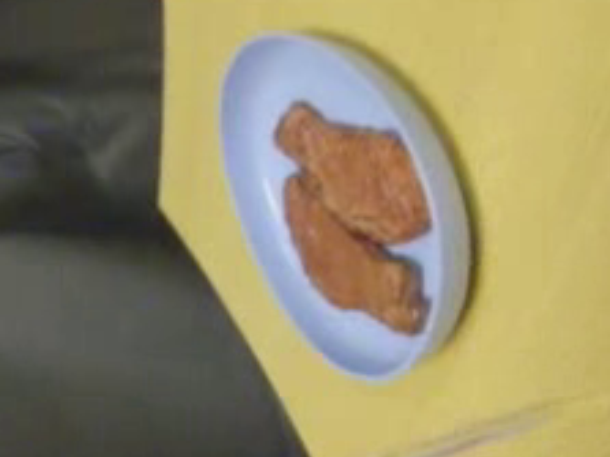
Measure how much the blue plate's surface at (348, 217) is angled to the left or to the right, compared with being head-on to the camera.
61 degrees left
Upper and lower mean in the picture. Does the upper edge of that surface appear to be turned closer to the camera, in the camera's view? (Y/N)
Y
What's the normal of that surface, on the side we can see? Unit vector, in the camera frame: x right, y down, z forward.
(-0.89, 0.14, -0.44)
